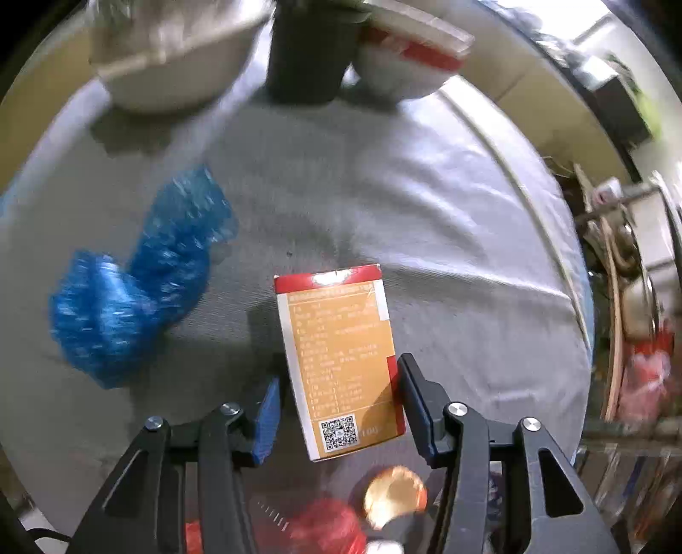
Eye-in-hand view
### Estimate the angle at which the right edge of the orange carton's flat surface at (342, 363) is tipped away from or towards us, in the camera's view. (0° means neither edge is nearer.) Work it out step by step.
Normal (right, down, forward): [0.25, -0.22, -0.94]
Result: 15° away.

